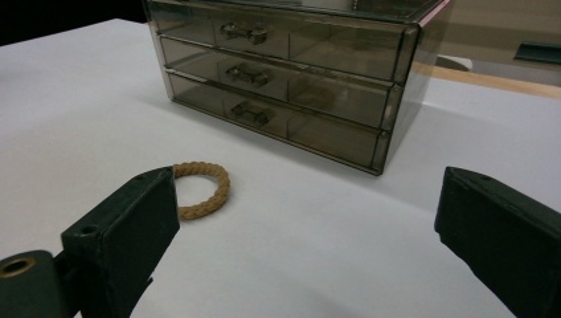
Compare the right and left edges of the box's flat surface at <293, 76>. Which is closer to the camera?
right
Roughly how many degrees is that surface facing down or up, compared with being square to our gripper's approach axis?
19° down
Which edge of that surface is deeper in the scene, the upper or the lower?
lower
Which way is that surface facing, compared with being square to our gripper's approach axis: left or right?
left
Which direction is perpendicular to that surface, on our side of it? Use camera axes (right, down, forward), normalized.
[-0.55, 0.50, -0.67]
